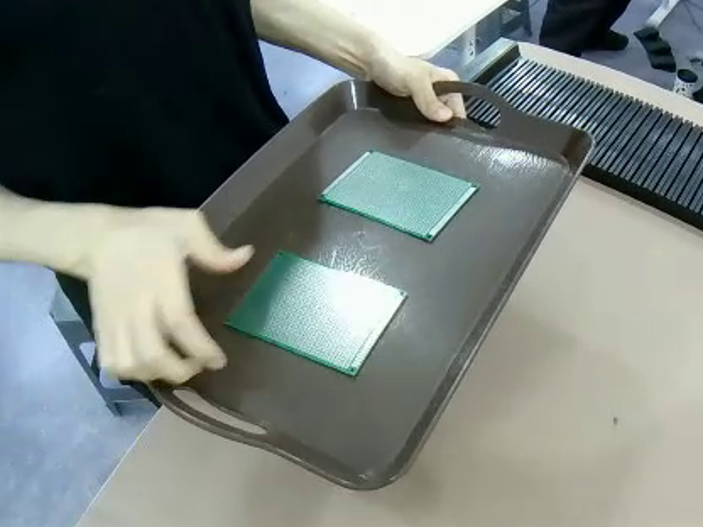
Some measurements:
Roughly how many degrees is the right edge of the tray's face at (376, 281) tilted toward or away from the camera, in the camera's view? Toward the camera by 11 degrees.
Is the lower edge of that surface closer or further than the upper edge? Closer.
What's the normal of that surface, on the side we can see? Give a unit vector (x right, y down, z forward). x=-0.18, y=-0.66, z=-0.73
